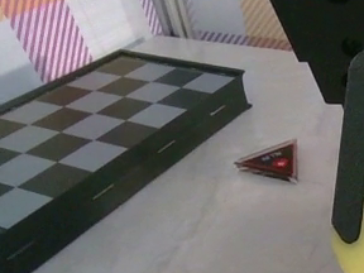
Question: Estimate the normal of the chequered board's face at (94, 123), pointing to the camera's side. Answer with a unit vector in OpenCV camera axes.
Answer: (-0.23, -0.87, -0.44)

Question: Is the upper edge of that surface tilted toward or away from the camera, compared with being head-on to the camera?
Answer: Away.

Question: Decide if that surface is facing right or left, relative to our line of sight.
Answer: Left.

